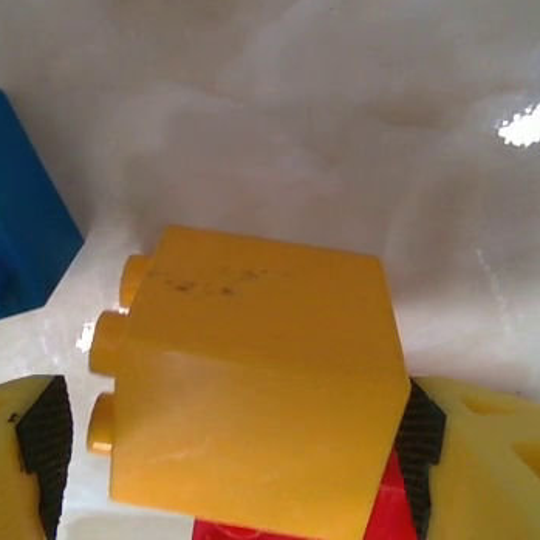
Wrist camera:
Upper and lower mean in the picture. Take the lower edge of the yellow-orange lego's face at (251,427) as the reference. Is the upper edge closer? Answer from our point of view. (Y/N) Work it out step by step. Normal (right, down, forward): [-0.04, 0.49, -0.87]
Result: Y
